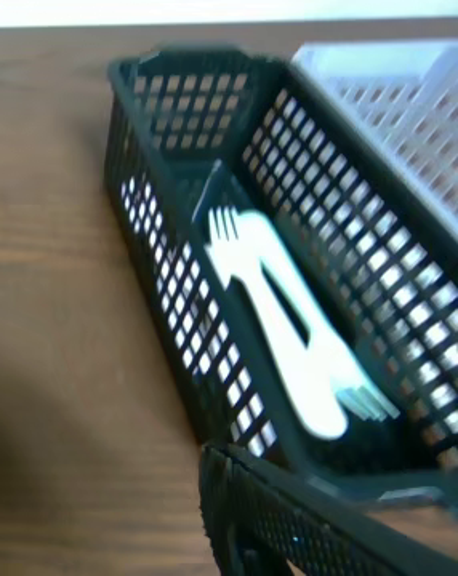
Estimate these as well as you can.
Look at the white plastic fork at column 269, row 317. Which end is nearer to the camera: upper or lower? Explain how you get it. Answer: Ends: upper column 208, row 211; lower column 338, row 437
Axis, lower to upper (right, down, forward): (-0.37, -0.78, 0.50)
Result: Lower
